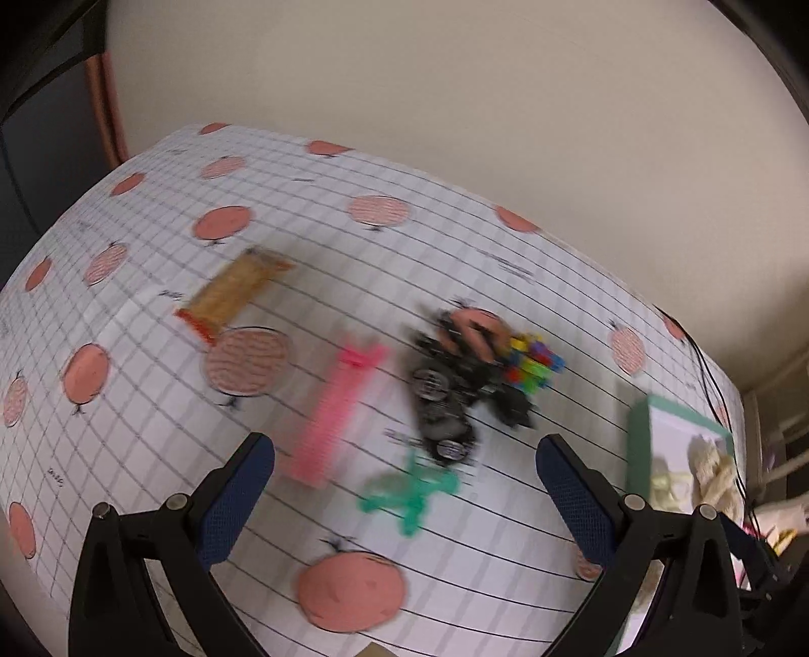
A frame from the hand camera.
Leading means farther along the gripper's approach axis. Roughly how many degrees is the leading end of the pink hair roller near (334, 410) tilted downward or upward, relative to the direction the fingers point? 44 degrees up
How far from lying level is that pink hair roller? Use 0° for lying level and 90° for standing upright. 1 degree
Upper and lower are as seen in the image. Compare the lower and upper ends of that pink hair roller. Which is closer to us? Lower
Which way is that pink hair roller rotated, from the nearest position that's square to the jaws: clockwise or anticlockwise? Clockwise
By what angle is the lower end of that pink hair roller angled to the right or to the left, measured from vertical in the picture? 23 degrees left
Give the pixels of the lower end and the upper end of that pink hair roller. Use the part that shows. (303, 484) and (367, 336)
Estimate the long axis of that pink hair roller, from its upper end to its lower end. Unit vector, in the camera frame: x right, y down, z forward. x=-0.31, y=0.78, z=-0.54
